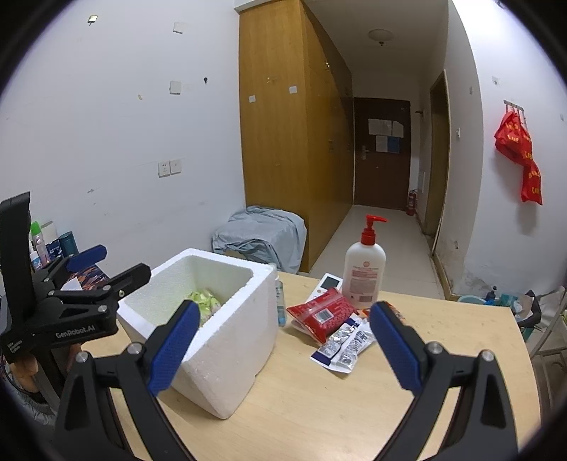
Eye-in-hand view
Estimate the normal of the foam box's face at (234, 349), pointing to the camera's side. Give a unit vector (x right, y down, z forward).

(0.91, 0.11, -0.40)

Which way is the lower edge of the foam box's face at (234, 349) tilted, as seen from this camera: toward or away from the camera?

away from the camera

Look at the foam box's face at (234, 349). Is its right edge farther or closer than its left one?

farther

